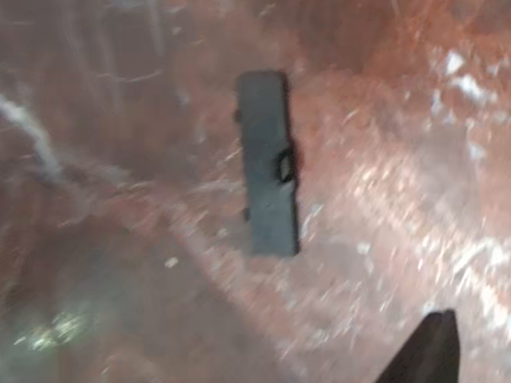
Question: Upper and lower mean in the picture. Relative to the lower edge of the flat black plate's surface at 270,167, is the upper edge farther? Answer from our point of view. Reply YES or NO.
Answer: NO

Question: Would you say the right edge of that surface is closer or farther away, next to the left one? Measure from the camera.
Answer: Closer.

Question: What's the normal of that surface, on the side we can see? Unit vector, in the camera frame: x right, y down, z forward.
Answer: x=-0.71, y=0.24, z=-0.67

